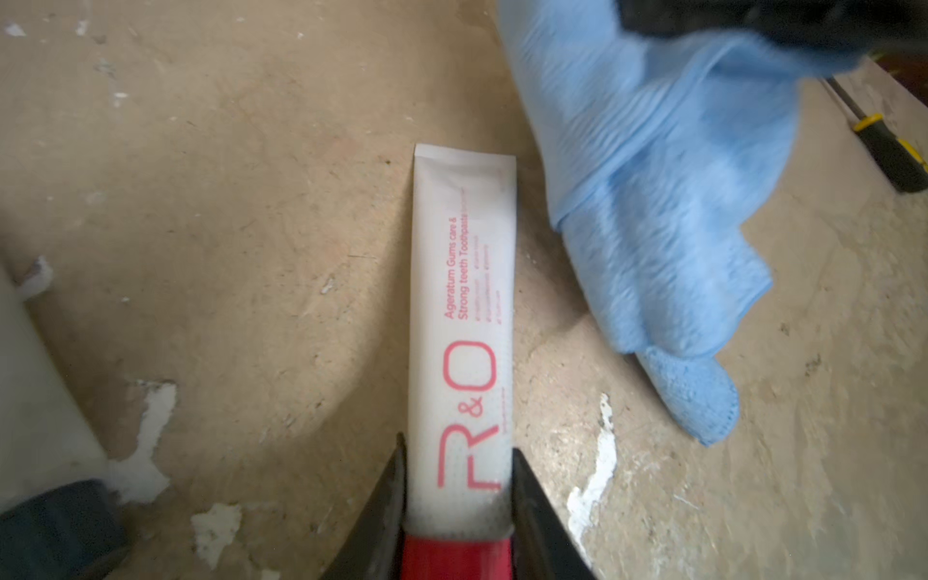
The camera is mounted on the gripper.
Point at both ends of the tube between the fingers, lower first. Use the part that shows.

(464, 579) and (458, 144)

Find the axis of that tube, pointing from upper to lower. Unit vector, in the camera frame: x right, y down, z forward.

(0.02, 0.84, -0.54)

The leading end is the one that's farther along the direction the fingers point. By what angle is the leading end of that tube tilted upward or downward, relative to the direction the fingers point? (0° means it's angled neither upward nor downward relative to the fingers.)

30 deg upward.

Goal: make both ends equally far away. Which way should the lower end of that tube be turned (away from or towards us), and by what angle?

Turn it 33 deg away from us.

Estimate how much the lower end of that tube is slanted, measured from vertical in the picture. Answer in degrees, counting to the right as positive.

1

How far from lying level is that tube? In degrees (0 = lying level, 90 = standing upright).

14 deg.

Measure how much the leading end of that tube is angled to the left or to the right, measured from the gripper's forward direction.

1 deg to the left.

